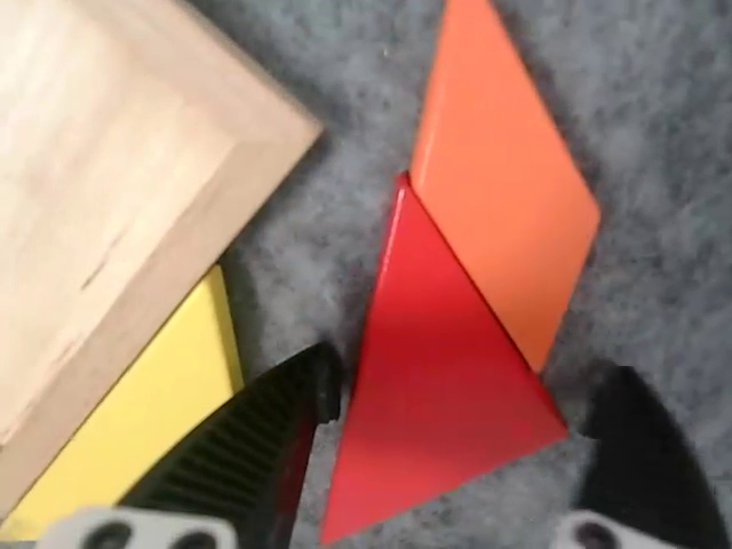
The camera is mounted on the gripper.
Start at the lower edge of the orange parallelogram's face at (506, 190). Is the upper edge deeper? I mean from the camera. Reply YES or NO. NO
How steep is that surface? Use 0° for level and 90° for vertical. 2 degrees
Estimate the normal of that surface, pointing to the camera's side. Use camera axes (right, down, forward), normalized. x=0.01, y=0.39, z=-0.92
